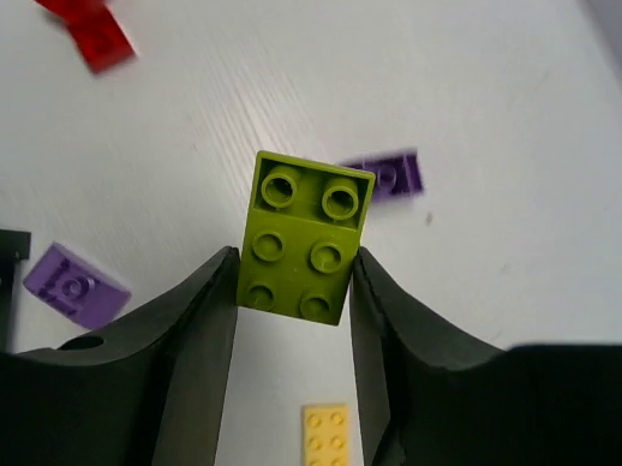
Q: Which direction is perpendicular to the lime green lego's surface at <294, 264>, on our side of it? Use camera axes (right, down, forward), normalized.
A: [-0.07, 0.36, -0.93]
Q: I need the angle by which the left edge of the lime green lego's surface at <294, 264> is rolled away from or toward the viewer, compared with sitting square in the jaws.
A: 3° away
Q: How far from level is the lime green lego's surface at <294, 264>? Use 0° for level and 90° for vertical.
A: 27°
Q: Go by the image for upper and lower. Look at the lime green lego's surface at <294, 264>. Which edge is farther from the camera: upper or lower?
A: Lower
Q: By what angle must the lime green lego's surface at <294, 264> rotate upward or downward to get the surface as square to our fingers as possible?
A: Turn it 33° down
